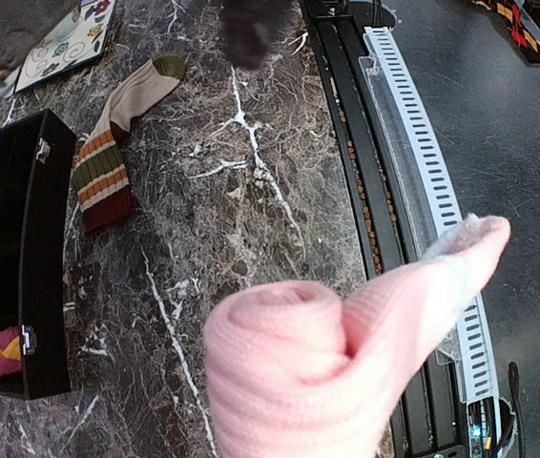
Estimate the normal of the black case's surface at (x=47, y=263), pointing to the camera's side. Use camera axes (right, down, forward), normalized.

x=0.99, y=-0.14, z=-0.03

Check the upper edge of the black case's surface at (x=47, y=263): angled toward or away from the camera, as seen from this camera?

away from the camera

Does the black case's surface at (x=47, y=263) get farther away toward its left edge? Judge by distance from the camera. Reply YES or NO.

NO

